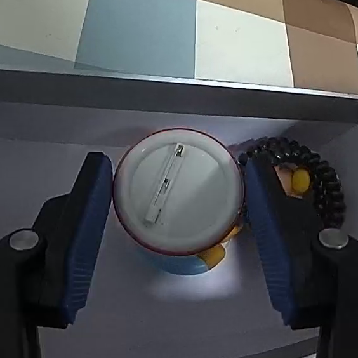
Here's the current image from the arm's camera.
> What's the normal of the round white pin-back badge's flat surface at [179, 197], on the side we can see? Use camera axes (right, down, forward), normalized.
(0.00, -0.19, -0.98)
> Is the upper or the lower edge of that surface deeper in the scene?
The upper edge
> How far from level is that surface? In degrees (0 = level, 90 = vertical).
19°
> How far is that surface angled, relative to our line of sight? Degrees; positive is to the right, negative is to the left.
0
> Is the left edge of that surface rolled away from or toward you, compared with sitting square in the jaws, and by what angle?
1° away from me
